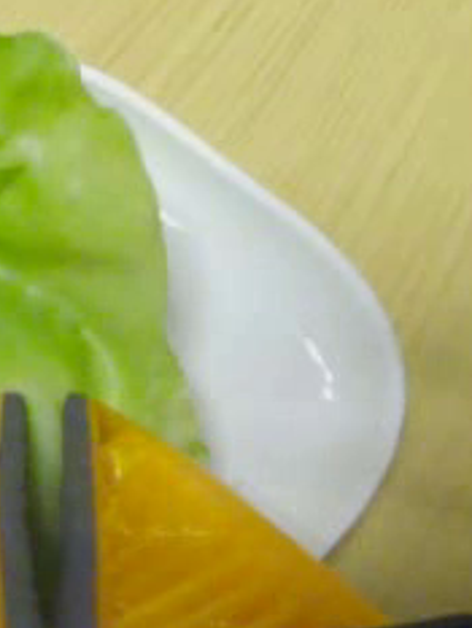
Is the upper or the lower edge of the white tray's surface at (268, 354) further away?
upper
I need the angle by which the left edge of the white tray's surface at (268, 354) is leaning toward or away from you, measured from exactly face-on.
14° toward
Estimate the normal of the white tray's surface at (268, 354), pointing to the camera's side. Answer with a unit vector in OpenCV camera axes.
x=0.21, y=-0.21, z=-0.96
